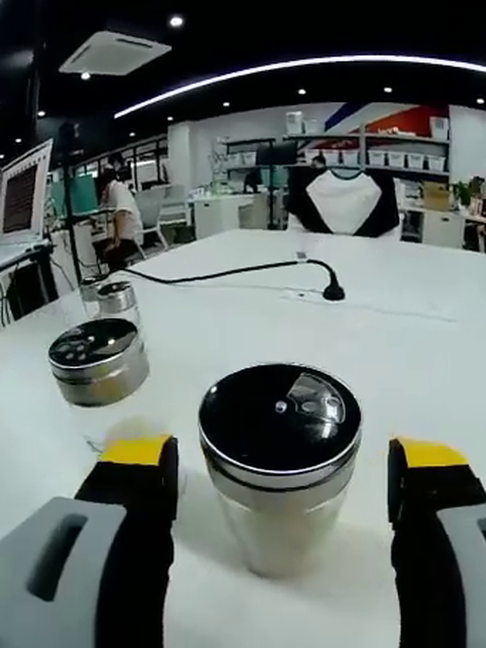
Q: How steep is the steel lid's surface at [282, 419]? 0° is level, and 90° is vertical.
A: 2°
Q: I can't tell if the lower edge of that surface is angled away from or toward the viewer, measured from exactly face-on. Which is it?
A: toward
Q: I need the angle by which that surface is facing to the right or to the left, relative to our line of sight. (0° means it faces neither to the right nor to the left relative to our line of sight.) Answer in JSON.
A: {"direction": "left", "degrees": 2}
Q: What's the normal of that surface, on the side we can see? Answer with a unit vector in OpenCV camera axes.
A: [-0.08, -0.87, -0.48]
